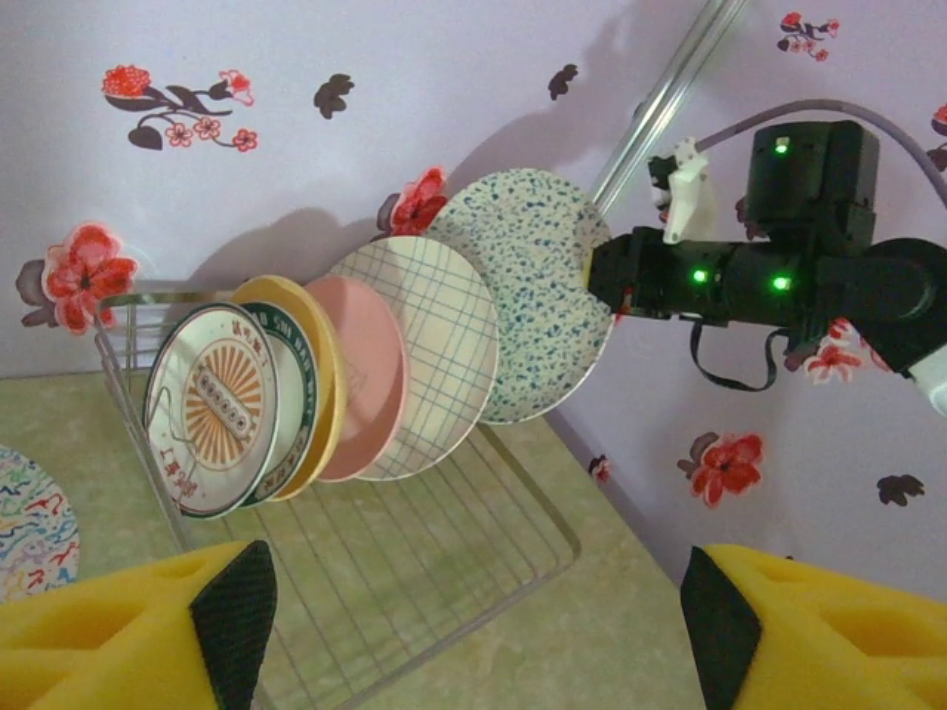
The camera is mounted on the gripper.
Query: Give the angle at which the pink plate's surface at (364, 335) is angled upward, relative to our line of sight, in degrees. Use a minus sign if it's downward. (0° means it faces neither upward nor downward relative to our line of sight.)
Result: -7
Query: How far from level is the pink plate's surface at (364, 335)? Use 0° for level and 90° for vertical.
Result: 82 degrees.
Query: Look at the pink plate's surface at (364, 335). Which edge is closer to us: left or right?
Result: The right edge.
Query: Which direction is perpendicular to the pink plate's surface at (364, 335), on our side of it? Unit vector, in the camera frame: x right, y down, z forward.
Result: [-0.52, 0.12, -0.85]
